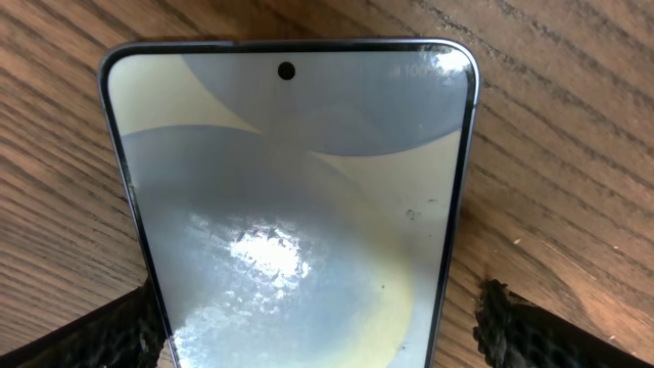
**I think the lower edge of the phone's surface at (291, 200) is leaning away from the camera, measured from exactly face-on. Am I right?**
Yes.

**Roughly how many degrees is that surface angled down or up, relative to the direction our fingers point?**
Up by 5°.

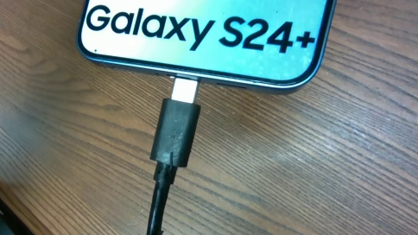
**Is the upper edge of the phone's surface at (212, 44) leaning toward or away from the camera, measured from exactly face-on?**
Away from the camera.

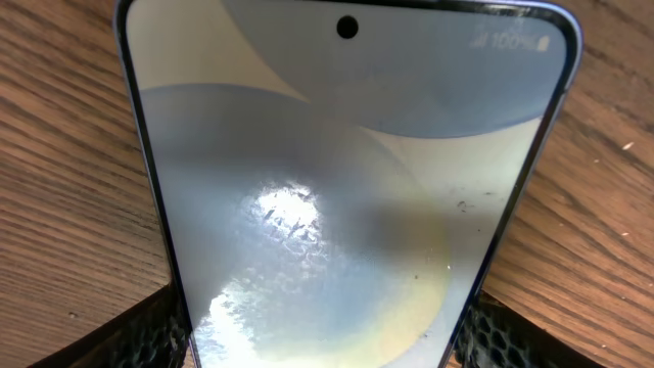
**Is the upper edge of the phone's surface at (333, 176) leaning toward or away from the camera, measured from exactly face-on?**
Toward the camera.

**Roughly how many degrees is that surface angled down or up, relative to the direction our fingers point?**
Down by 5°.

